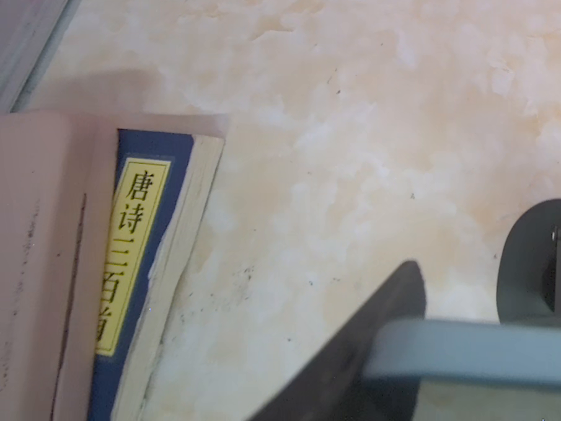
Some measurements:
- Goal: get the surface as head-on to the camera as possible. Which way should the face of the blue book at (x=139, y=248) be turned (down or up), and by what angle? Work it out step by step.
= Normal (right, down, forward): [-0.66, 0.00, -0.75]
Result: Turn it 1° up.
